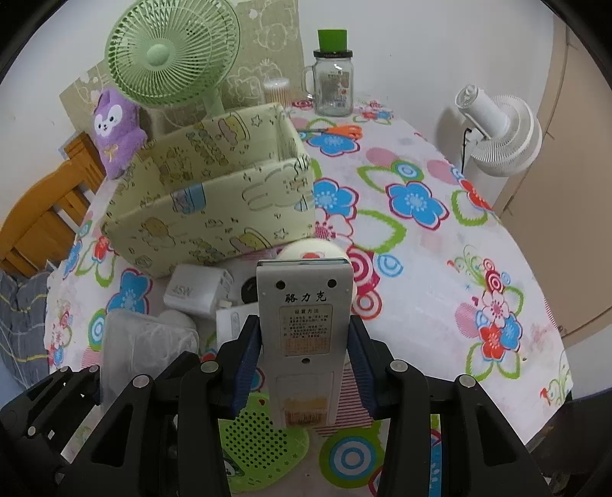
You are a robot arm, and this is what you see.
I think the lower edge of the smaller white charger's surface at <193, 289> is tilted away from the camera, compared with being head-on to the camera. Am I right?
no
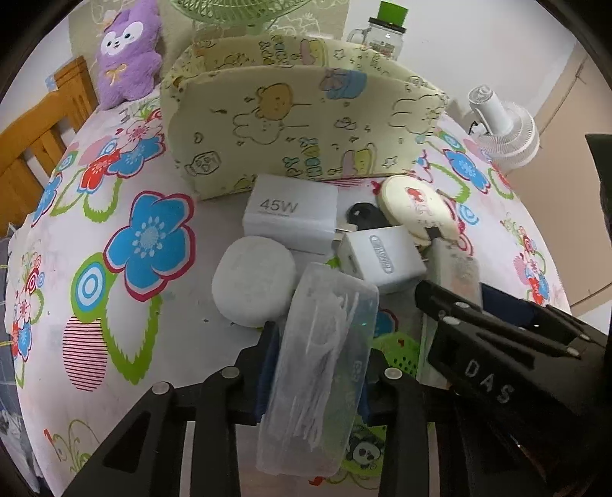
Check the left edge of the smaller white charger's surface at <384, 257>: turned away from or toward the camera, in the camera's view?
toward the camera
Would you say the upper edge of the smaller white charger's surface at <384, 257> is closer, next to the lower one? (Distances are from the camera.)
no
